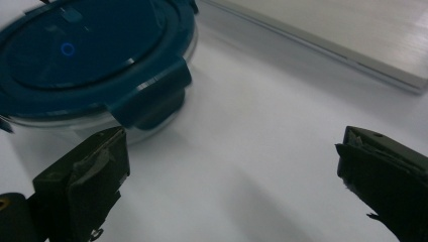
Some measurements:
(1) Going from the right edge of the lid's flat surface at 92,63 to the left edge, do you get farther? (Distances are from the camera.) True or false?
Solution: True
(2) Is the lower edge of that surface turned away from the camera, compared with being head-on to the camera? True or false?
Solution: False
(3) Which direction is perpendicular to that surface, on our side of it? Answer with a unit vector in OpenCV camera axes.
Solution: x=-0.10, y=-0.53, z=-0.84
